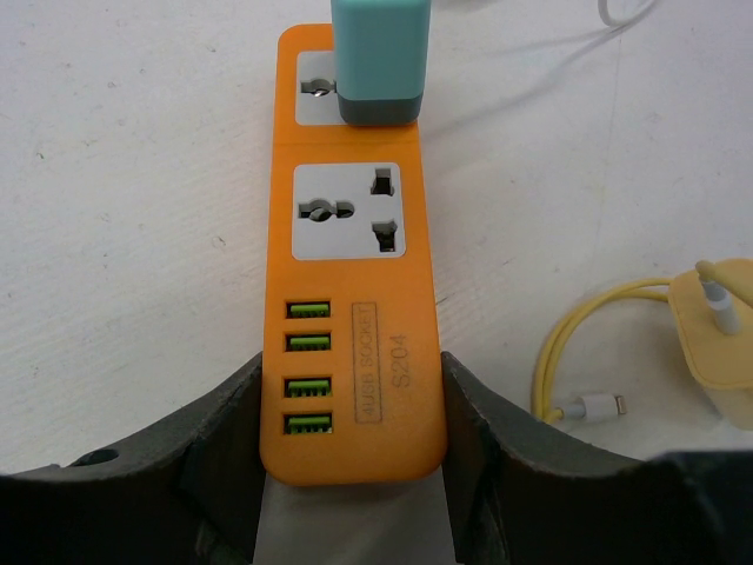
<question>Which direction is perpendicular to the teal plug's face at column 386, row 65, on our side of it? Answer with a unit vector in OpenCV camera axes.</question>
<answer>x=0.04, y=0.83, z=-0.55</answer>
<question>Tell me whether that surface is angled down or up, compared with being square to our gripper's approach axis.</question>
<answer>down</answer>
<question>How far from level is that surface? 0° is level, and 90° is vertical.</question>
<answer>78°</answer>
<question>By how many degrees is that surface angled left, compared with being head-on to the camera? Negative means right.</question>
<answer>-3</answer>
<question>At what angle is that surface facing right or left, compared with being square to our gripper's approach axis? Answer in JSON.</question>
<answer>{"direction": "right", "degrees": 2}</answer>
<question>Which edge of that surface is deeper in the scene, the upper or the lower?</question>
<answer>the lower edge</answer>
